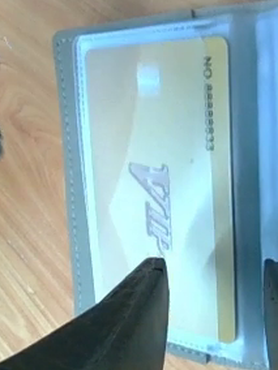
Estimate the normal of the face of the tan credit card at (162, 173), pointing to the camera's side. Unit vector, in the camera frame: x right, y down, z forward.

(-0.71, 0.15, -0.68)

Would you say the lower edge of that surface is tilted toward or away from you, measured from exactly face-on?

away

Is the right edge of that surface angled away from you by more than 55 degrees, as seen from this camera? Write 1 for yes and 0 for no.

0

